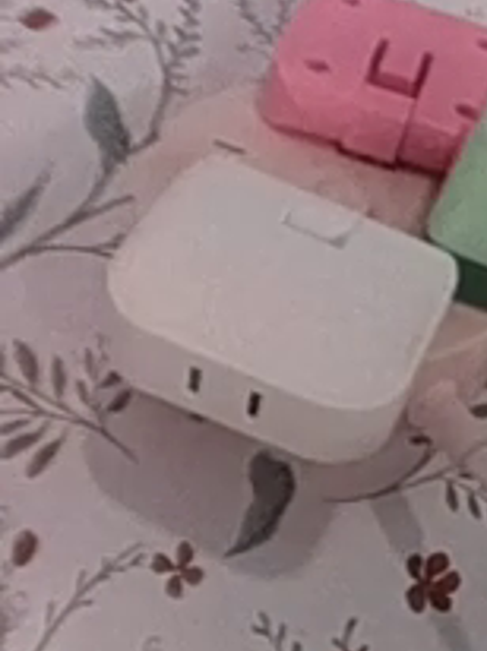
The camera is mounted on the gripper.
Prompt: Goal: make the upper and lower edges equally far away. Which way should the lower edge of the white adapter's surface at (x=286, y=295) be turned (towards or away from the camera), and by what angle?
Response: turn it 36° away from the camera

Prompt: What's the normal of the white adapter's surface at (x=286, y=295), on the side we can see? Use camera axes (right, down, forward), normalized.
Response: [0.00, -0.57, -0.82]

